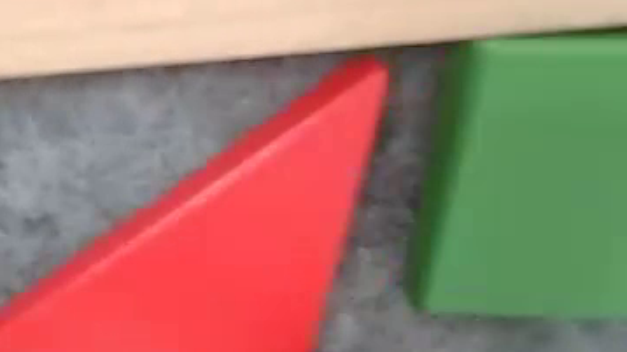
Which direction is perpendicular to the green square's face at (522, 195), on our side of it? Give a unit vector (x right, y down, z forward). (0.23, 0.42, -0.88)
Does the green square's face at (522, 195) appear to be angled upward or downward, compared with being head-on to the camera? Downward.
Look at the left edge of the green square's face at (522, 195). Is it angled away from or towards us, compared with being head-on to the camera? Towards us.
